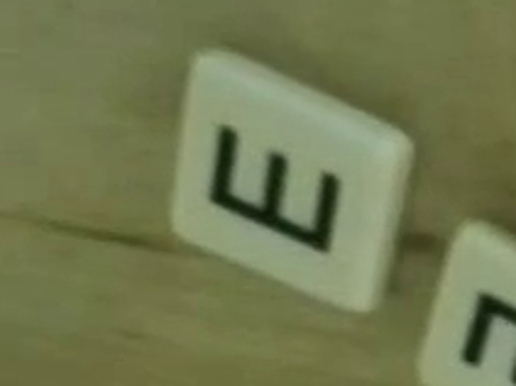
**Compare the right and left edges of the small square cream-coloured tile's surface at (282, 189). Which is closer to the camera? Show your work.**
Normal (right, down, forward): (-0.52, 0.28, -0.81)
Result: the right edge

